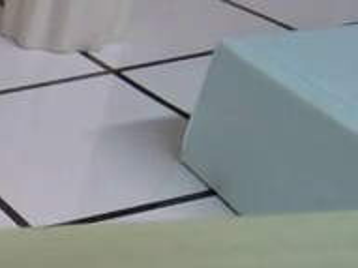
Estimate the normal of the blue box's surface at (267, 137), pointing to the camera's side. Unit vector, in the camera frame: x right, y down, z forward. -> [-0.84, 0.06, -0.54]
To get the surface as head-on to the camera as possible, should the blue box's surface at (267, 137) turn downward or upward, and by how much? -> turn it 4 deg up
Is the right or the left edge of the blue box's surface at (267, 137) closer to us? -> right
